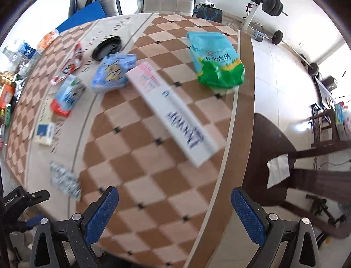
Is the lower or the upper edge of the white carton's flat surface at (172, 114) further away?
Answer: upper
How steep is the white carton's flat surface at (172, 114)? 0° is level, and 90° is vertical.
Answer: 2 degrees
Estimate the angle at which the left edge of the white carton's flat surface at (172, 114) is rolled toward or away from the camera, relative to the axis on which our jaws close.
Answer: away by 1 degree
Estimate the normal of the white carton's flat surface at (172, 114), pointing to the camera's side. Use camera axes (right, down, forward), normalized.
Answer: [-0.01, -0.23, -0.97]
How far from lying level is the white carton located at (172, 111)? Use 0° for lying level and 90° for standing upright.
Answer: 2 degrees
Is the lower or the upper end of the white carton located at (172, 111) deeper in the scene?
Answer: upper
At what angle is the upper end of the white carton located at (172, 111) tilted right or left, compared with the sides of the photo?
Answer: left by 38 degrees
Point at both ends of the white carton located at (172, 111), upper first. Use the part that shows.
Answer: (135, 65) and (207, 160)
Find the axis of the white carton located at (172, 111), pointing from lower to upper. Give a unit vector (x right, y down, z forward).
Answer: [-0.57, -0.80, 0.20]
